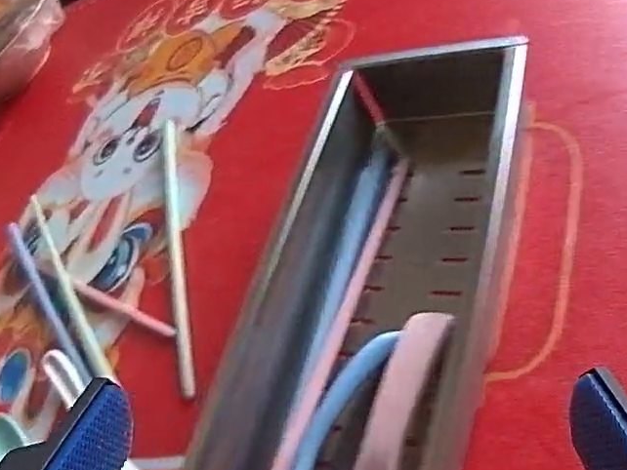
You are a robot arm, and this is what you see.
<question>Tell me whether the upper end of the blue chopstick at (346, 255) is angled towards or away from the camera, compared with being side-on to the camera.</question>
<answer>away from the camera</answer>
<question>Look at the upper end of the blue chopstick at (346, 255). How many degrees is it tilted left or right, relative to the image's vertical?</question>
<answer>18 degrees right</answer>
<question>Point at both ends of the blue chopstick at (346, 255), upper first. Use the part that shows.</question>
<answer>(382, 143) and (309, 368)</answer>
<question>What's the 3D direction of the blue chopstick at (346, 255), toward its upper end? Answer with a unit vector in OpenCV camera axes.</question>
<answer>x=0.30, y=-0.82, z=0.49</answer>
